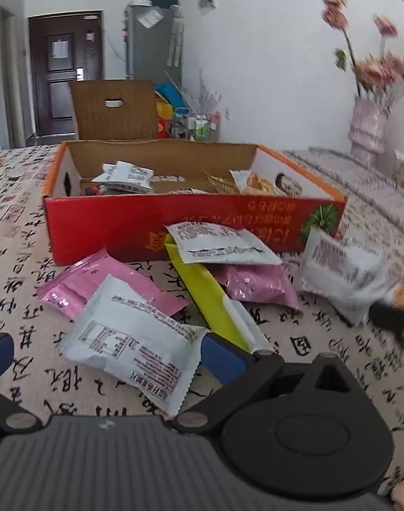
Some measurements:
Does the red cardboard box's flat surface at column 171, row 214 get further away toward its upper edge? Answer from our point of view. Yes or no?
No
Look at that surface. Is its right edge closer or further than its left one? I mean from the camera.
Further
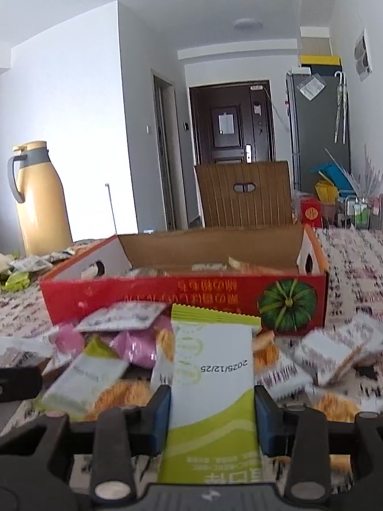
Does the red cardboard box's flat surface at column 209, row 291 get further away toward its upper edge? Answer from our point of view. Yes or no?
No
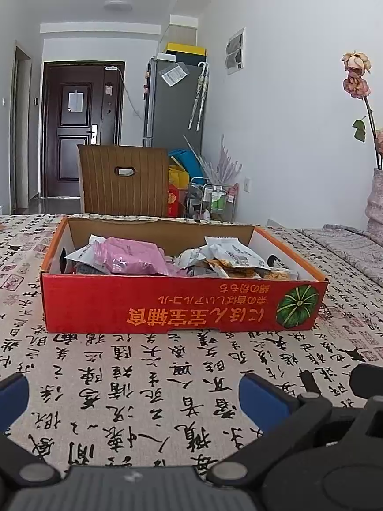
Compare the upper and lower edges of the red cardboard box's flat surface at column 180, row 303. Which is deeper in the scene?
The lower edge
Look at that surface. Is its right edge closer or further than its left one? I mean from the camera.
Further
